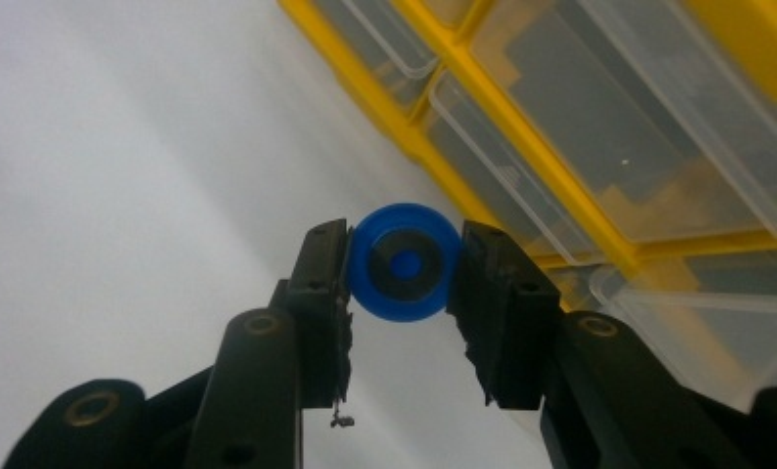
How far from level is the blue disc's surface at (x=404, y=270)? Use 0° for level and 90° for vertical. 26 deg
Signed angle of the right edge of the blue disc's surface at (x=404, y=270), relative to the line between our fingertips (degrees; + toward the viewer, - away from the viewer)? -7
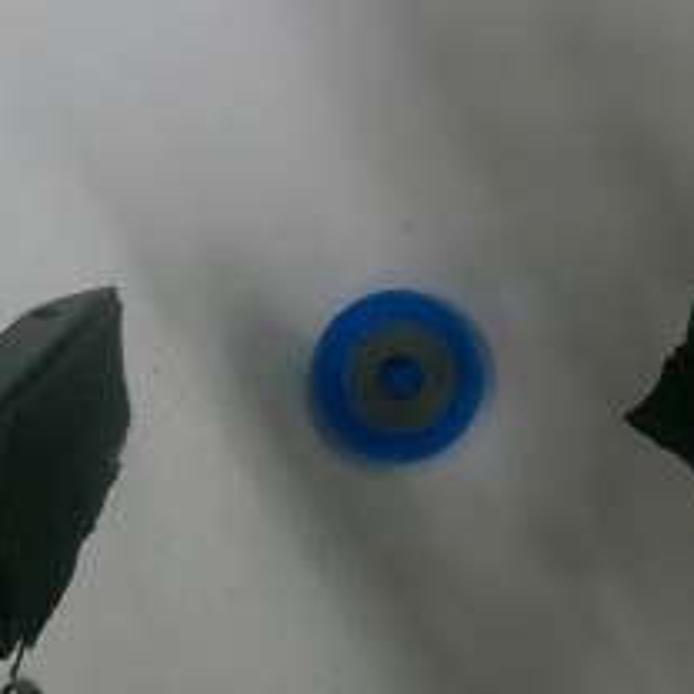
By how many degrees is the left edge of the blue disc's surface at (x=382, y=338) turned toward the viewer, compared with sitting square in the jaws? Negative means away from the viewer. -2
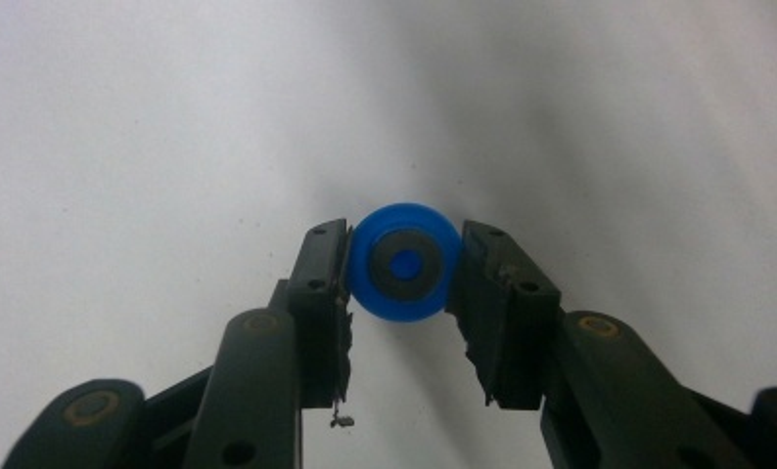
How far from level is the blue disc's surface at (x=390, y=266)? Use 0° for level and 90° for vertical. 10 deg
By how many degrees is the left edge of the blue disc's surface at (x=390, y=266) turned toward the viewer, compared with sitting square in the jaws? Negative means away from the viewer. 0
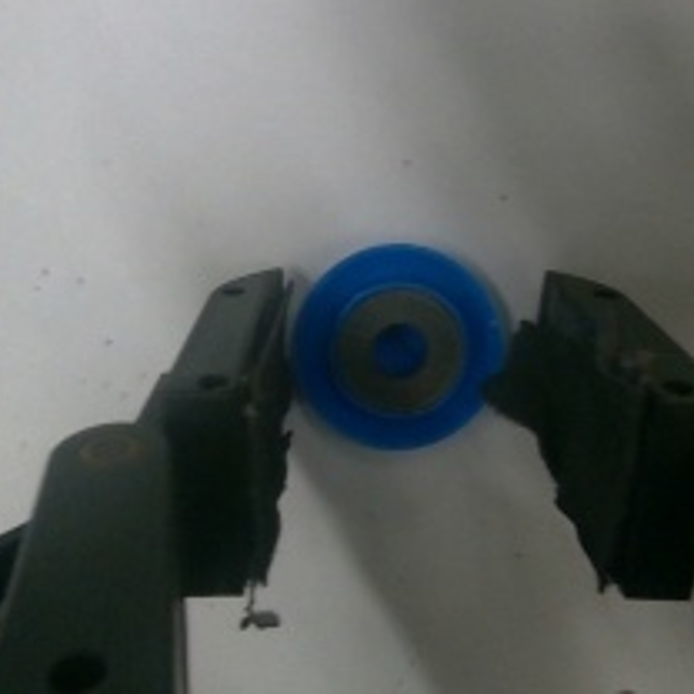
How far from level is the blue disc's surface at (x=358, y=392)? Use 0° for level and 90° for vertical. 1 deg
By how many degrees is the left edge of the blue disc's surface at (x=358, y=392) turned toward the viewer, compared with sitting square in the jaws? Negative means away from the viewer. 0
